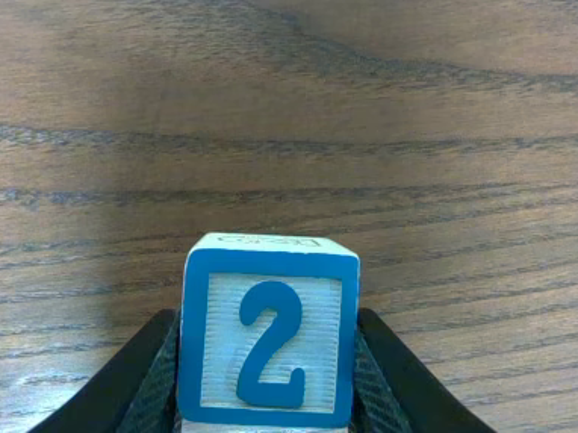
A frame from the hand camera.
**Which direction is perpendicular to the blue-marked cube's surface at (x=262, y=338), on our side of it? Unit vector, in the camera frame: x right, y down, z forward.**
[0.10, 0.03, -0.99]

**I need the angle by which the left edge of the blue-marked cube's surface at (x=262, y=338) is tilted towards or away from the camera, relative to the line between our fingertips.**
towards by 2 degrees

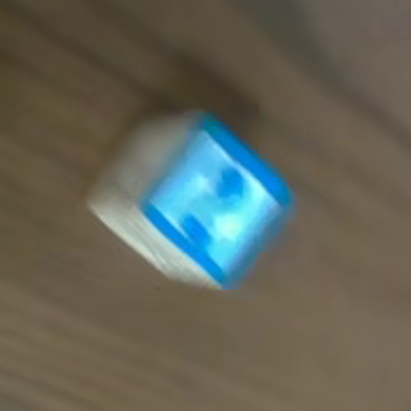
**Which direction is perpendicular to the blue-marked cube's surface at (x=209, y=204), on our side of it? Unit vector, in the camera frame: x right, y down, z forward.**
[0.47, 0.01, -0.88]

